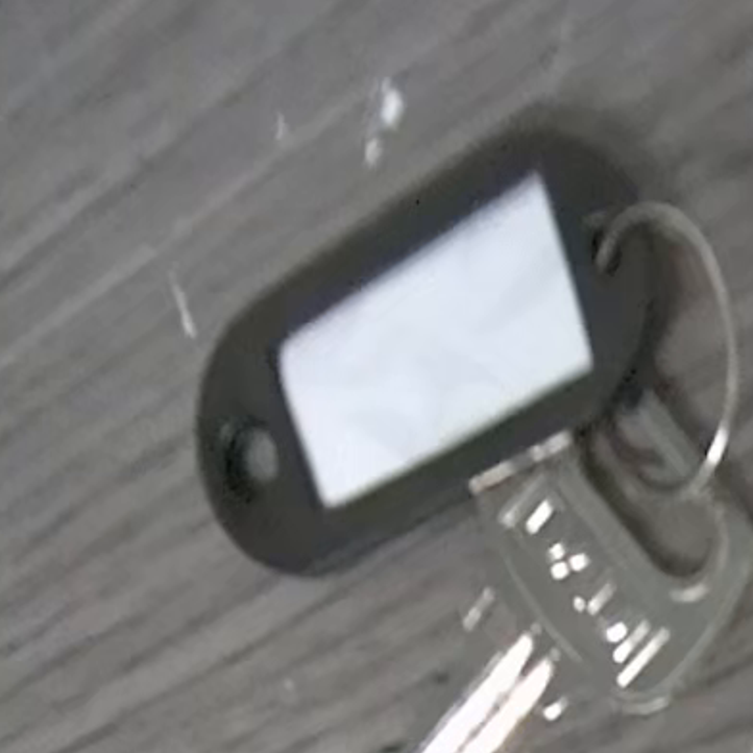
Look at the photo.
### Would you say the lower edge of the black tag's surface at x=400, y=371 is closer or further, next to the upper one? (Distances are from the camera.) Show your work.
Normal (right, down, forward): (-0.61, -0.17, -0.77)
Result: closer

